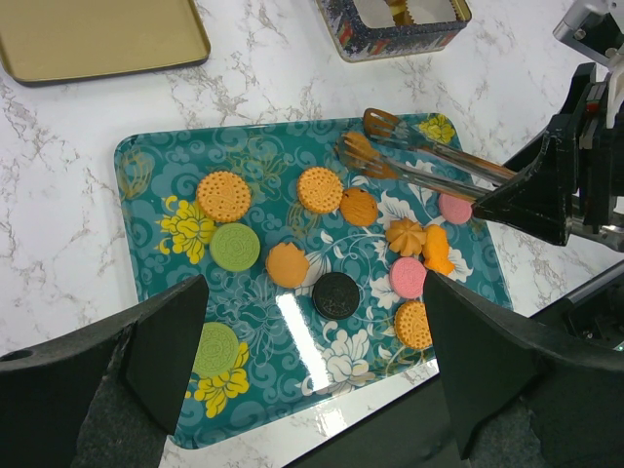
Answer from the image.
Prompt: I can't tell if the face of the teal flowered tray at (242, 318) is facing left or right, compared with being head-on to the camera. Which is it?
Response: Right.

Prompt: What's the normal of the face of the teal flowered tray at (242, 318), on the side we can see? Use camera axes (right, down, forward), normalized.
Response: (0.33, -0.23, -0.91)

